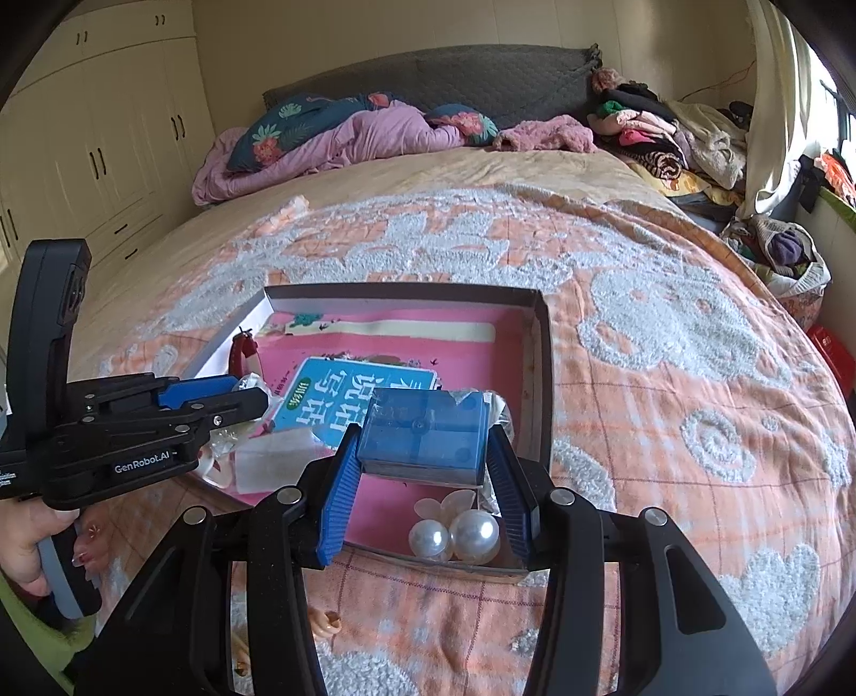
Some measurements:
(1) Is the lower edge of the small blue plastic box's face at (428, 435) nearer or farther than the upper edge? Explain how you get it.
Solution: Normal (right, down, forward): (-0.08, -0.60, -0.79)
Result: Nearer
